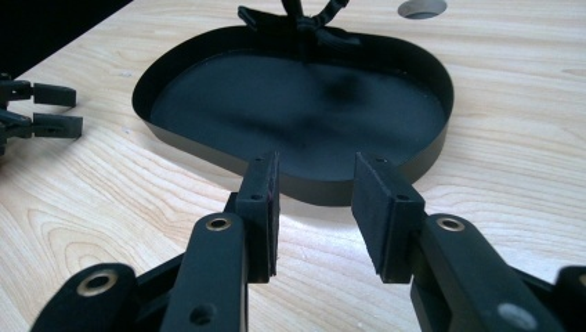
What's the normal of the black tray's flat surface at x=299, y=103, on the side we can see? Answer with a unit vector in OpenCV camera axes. x=-0.24, y=-0.61, z=-0.75
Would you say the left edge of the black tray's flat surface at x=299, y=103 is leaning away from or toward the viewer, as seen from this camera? Away
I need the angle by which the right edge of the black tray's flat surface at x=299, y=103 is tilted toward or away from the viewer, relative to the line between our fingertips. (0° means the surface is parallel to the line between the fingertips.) 14° toward
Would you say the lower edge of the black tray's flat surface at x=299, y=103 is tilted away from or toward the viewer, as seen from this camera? Toward
